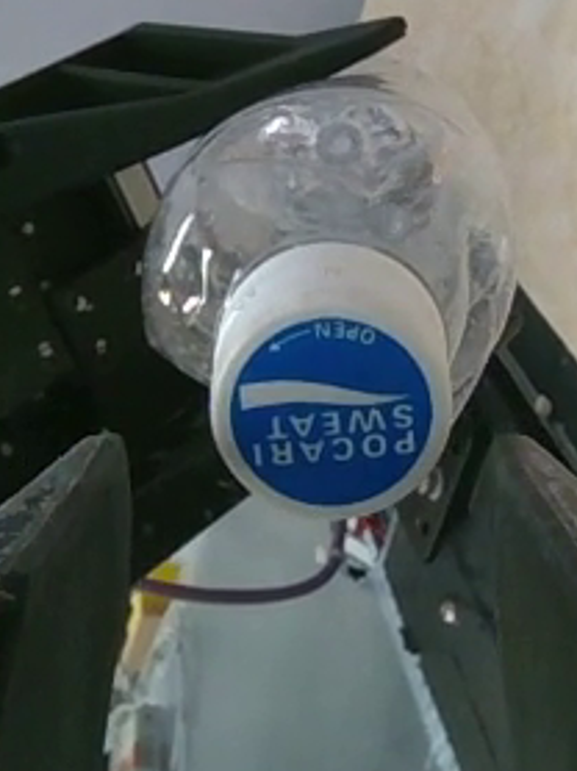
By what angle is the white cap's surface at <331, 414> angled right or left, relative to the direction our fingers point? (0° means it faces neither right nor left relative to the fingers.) 0°
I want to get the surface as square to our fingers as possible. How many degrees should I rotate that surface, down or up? turn it down by 32°
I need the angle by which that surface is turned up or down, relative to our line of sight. down by 24°
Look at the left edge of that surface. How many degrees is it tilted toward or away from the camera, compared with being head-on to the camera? 0°
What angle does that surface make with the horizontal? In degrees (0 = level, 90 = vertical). 76°
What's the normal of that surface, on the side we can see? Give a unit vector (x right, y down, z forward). [-0.04, 0.38, -0.92]
